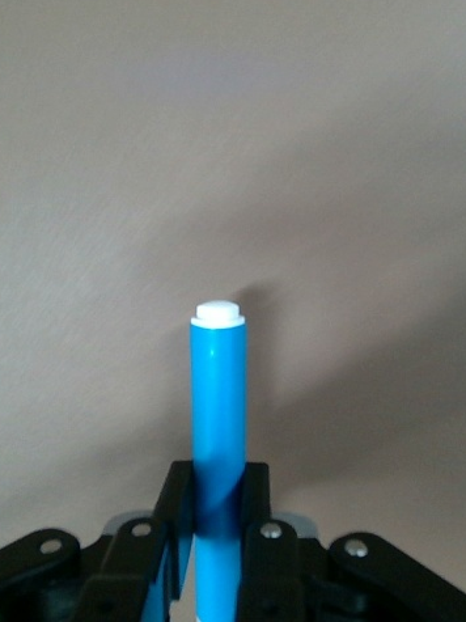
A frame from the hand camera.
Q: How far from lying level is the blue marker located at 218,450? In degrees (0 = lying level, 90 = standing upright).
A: 1°
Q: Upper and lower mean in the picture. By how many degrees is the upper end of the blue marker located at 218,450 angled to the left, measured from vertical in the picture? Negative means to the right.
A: 0
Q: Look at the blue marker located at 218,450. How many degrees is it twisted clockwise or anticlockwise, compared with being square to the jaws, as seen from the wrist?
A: 2° clockwise
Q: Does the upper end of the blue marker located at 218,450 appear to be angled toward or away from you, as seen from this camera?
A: toward
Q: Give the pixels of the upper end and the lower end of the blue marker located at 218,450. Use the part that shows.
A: 218,301 and 218,621
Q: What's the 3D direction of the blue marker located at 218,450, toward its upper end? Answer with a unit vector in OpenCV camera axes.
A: (0.01, -0.98, -0.17)
